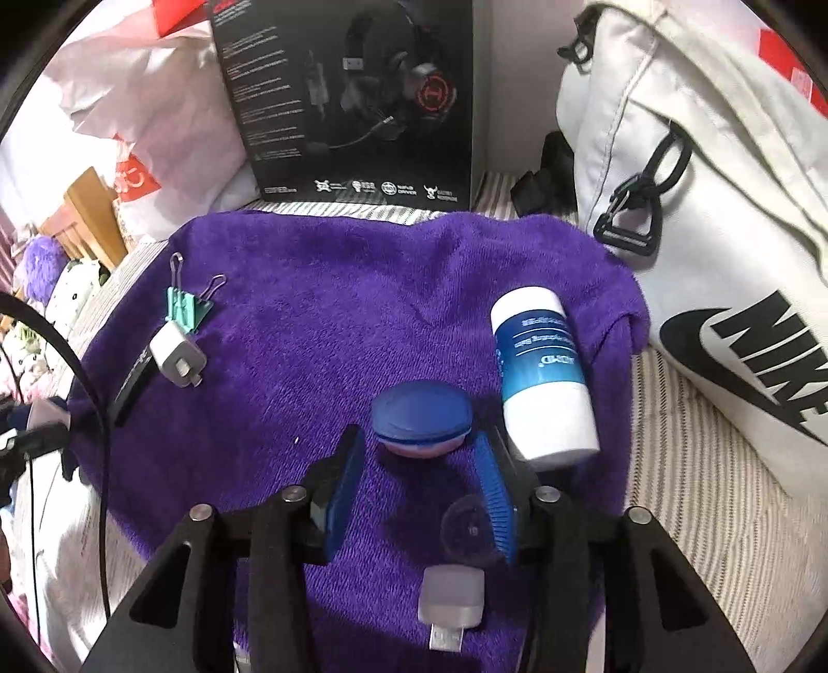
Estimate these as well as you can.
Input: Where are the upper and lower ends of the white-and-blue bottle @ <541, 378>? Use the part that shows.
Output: <518, 288> and <558, 468>
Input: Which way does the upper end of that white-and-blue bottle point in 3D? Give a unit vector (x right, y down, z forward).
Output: (0.01, -0.80, 0.60)
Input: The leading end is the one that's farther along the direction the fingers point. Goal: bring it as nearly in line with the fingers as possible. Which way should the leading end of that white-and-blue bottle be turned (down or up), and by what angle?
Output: turn it down by 41 deg
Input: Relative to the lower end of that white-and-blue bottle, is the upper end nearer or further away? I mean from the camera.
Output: further away
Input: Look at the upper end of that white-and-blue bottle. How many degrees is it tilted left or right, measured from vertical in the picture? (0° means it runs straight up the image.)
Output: left by 12 deg
